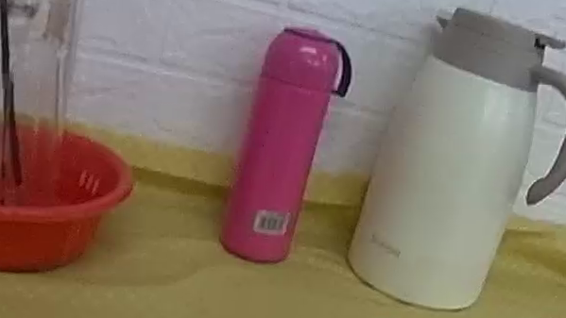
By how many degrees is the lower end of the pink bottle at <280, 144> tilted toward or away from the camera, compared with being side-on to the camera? 12 degrees away
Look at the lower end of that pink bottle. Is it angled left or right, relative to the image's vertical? Left
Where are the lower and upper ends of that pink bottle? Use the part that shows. <247, 259> and <317, 30>
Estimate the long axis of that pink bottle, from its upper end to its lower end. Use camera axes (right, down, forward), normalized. (-0.28, 0.94, 0.21)
